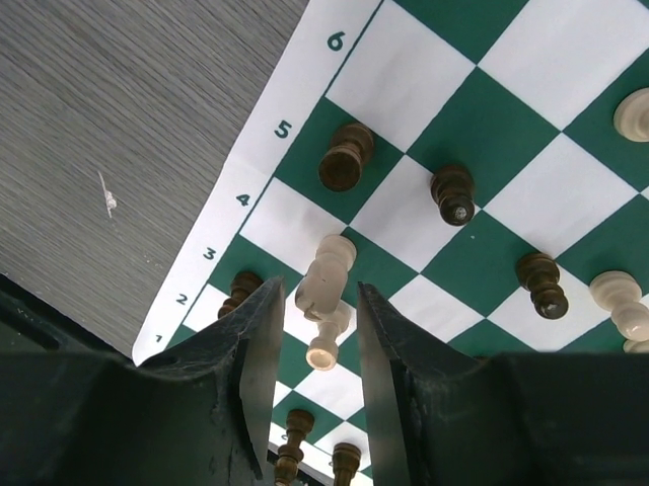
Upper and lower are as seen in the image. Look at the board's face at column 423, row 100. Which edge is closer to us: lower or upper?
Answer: upper
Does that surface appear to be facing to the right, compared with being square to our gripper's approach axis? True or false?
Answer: false
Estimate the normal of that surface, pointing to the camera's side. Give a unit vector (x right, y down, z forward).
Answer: [-0.20, 0.50, -0.84]
